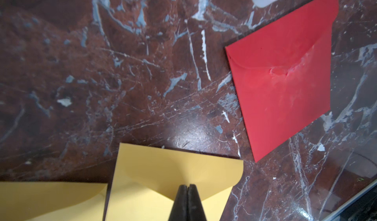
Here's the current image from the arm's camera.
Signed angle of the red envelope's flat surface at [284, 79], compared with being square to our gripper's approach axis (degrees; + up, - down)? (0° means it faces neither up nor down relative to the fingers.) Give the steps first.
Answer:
Normal (right, down, forward): x=0.32, y=0.26, z=-0.91
Fingers: x=-0.01, y=-0.41, z=0.91
Result: 8
